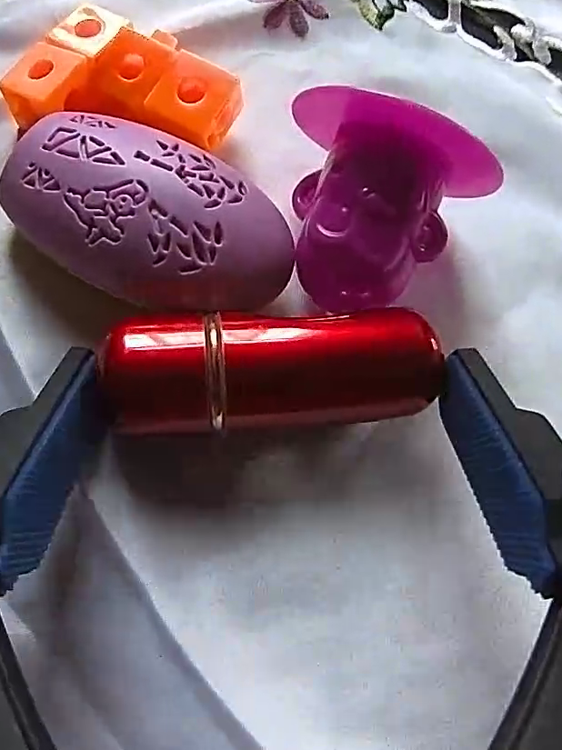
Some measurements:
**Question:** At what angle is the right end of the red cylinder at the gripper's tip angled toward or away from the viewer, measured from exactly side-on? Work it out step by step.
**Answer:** Ends: right x=443, y=357; left x=99, y=381
Axis, left to right (right, down, forward): x=0.99, y=-0.07, z=0.12
Result: away by 7 degrees

